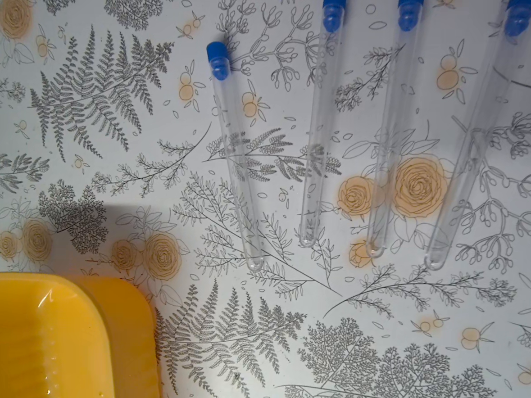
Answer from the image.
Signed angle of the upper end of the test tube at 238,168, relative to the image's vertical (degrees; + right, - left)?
-10

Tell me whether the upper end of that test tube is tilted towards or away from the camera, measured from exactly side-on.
away from the camera

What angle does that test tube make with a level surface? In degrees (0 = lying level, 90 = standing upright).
1°

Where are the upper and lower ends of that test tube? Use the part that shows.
216,41 and 256,271

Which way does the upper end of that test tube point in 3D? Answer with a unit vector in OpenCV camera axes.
(-0.18, -0.97, 0.17)

